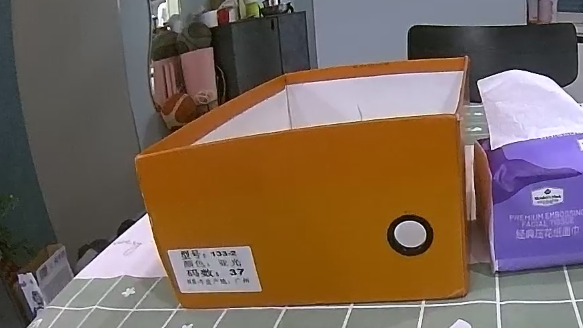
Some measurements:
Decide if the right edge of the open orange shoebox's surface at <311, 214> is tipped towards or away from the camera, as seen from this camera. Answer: towards
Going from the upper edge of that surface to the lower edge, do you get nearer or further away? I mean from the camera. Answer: further away
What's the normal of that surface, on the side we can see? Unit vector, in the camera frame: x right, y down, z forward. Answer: (-0.32, 0.35, -0.88)
